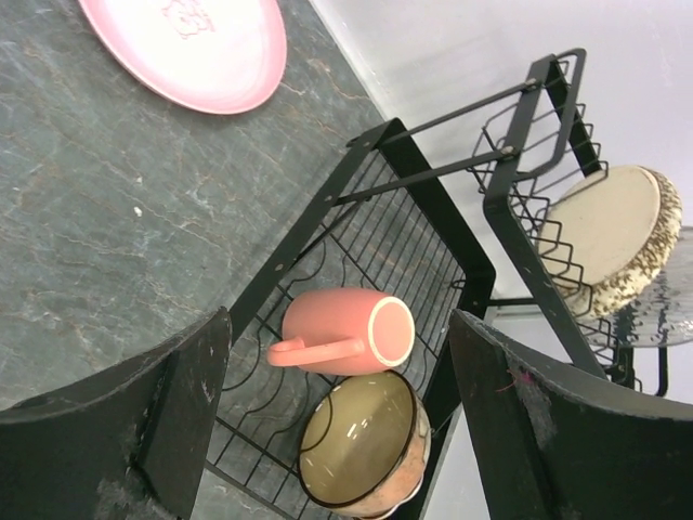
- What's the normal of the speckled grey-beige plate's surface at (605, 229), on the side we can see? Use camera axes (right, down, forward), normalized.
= [-0.57, -0.69, -0.46]
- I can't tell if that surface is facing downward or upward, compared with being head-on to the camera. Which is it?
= upward
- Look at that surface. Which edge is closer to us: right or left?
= the right edge
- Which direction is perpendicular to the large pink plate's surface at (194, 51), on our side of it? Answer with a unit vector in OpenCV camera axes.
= [0.67, -0.17, -0.72]
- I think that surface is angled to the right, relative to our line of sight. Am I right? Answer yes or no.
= yes
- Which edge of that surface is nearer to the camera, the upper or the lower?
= the lower edge
